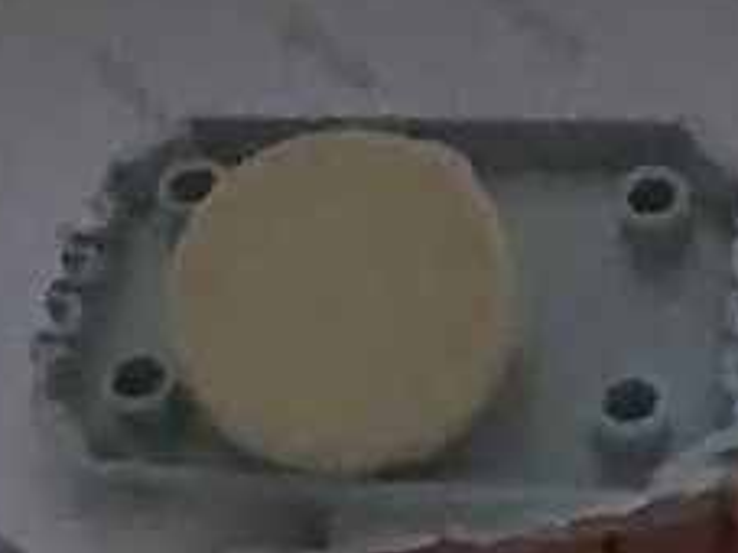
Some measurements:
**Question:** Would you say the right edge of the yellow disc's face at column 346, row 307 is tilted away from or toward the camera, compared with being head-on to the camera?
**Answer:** toward

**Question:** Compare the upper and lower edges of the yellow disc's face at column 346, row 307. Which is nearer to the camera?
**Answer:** lower

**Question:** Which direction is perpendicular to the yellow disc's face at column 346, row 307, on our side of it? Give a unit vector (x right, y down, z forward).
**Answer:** [-0.25, -0.39, -0.89]

